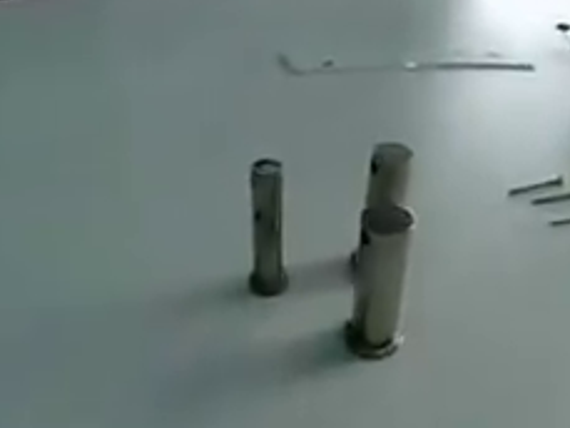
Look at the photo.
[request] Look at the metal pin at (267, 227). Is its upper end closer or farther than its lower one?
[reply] closer
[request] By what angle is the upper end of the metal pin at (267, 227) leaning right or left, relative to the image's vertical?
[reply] 2 degrees left
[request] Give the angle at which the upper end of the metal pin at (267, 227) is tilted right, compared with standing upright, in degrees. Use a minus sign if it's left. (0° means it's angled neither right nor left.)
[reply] 0
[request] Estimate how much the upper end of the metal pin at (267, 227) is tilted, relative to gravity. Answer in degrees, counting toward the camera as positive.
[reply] -1
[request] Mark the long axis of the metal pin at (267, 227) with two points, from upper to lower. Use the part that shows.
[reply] (267, 160) and (270, 295)
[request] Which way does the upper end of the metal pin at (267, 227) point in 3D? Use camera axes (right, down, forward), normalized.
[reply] (0.00, -0.82, -0.57)
